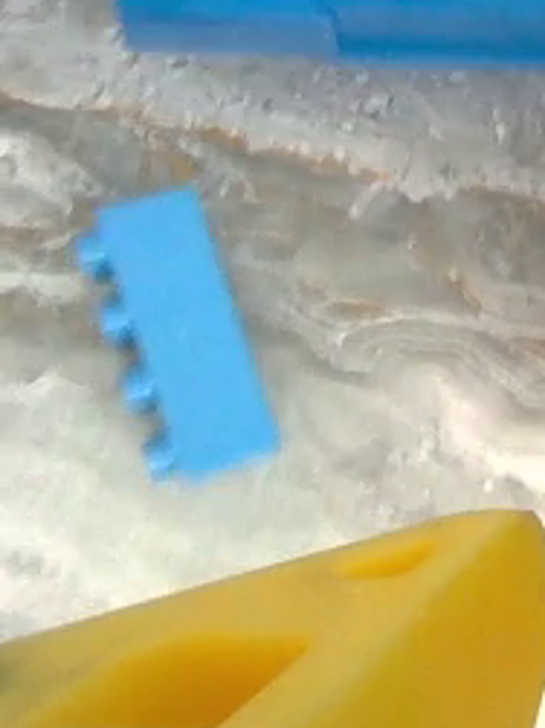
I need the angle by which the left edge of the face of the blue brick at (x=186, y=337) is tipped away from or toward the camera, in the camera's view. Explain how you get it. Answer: Normal (right, down, forward): x=0.00, y=-0.08, z=-1.00
Result: 3 degrees away
